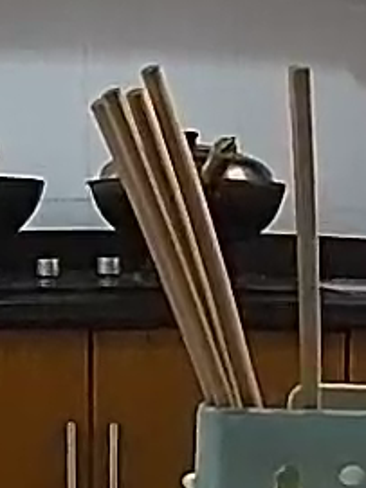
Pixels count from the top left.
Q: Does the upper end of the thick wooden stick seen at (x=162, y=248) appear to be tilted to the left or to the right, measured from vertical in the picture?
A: to the left
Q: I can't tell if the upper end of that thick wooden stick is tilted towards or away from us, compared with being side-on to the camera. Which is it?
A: towards us
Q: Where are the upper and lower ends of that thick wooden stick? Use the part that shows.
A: (x=100, y=92) and (x=220, y=406)
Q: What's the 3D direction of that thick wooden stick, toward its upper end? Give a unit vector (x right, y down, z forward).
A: x=-0.32, y=-0.90, z=-0.30
